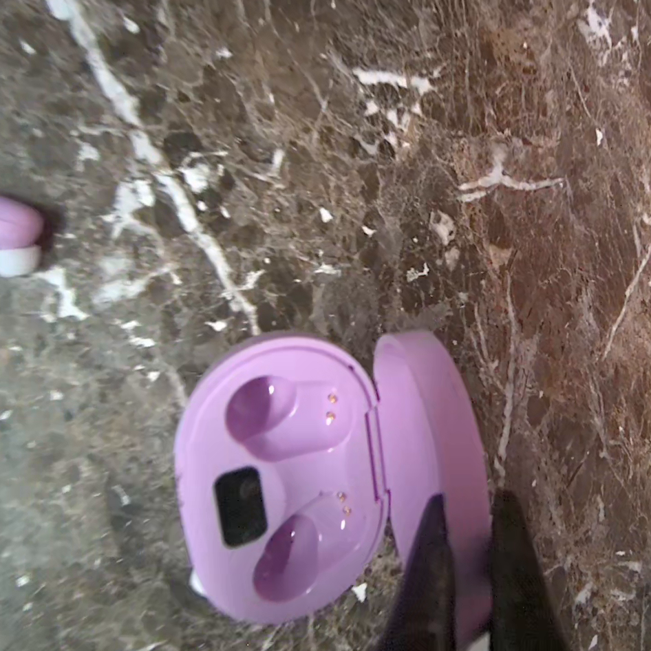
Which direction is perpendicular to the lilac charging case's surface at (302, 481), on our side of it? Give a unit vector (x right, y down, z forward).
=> x=0.17, y=0.20, z=-0.96
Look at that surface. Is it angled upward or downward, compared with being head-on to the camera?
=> Down
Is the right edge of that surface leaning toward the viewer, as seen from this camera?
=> No
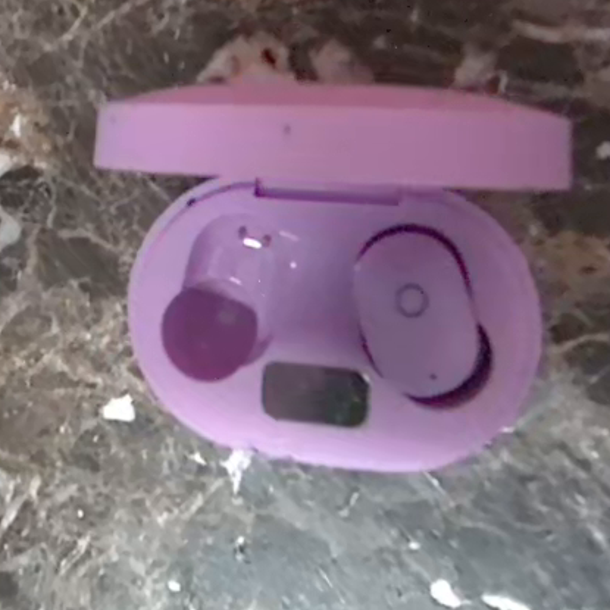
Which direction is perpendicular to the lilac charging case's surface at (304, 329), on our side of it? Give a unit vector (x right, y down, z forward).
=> x=-0.14, y=0.13, z=-0.98
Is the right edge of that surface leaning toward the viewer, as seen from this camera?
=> Yes
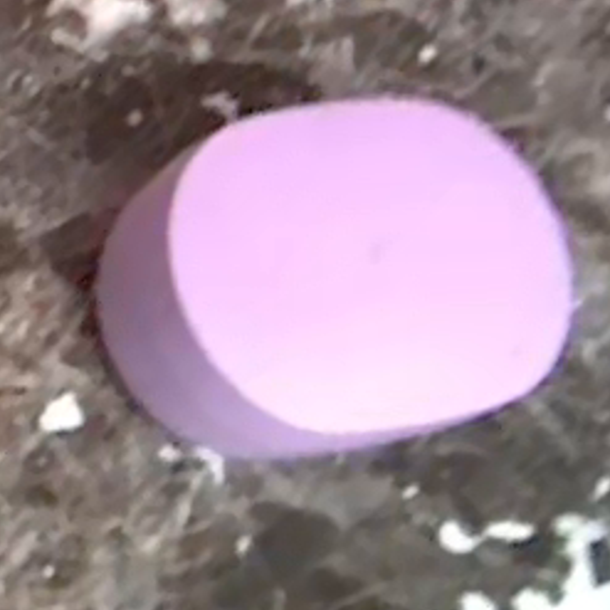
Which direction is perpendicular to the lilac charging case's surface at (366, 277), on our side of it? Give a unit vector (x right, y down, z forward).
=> x=0.58, y=-0.29, z=-0.77
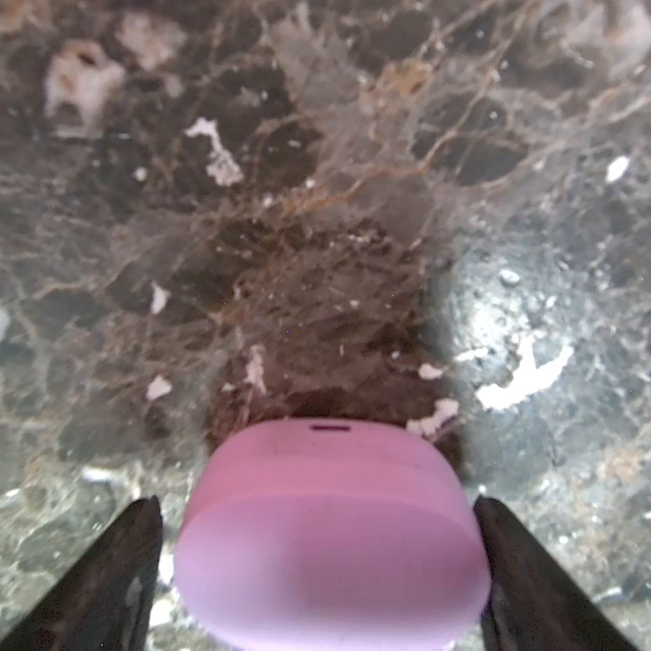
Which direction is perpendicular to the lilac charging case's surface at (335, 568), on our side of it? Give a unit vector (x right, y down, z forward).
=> x=-0.02, y=0.28, z=-0.96
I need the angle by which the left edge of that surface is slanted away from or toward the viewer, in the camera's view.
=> 0 degrees
